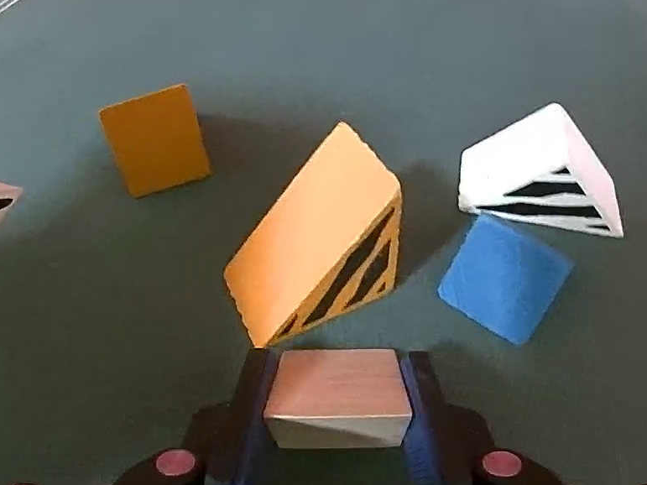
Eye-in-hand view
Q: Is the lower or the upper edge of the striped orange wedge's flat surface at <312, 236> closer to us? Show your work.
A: Normal (right, down, forward): [-0.66, -0.20, -0.72]
Result: lower
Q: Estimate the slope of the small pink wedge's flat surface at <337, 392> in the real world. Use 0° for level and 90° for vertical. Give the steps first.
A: Normal (right, down, forward): [-0.01, -0.91, -0.42]
Up: [-0.05, -0.63, -0.78]
Result: 26°
